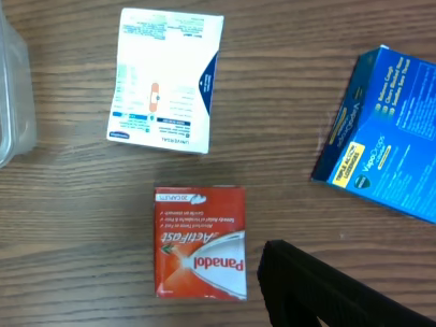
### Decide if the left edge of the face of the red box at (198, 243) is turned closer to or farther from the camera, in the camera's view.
Closer to the camera

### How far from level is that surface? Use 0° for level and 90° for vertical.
3°

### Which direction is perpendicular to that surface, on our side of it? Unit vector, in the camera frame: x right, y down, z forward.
[0.24, 0.02, -0.97]

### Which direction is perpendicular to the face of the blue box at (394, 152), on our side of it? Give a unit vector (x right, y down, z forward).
[0.20, 0.07, -0.98]

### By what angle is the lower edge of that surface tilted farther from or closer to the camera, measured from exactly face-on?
2° farther from the camera

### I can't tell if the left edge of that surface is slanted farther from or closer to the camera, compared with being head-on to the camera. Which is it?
Closer to the camera

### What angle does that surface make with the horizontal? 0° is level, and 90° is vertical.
2°

